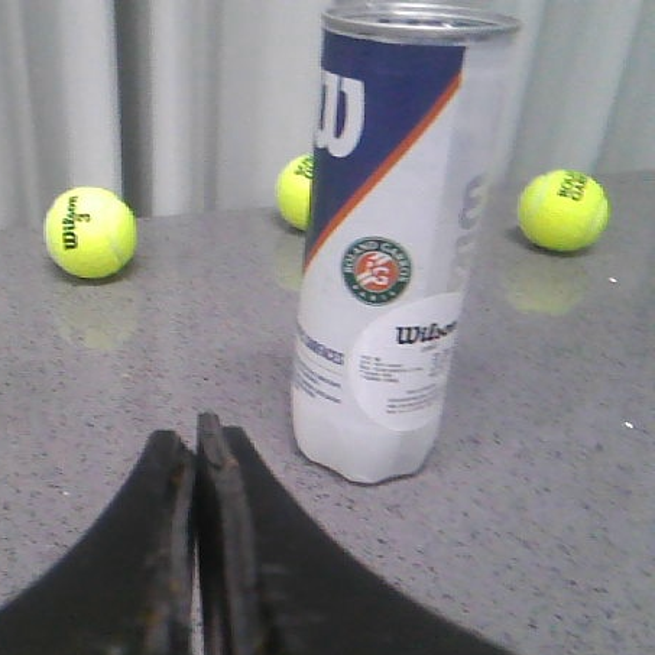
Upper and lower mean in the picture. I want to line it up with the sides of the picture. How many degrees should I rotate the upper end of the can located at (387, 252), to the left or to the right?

Turn it left by 9°

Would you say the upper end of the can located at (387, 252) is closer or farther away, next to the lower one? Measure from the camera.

Closer

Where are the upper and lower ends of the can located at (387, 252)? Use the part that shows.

(426, 2) and (354, 480)

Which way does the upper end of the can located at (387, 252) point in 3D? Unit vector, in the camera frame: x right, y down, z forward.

(0.10, -0.88, -0.47)

